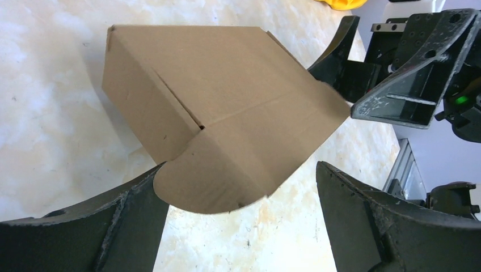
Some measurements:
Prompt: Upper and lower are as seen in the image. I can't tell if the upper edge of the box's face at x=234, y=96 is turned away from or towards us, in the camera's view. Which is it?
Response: Away

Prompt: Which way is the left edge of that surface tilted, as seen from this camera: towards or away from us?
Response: Towards

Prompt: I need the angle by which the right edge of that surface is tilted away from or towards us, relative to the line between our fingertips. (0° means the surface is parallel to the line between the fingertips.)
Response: Away by 28 degrees

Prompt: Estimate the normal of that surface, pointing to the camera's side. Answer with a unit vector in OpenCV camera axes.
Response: (0.46, -0.62, -0.64)

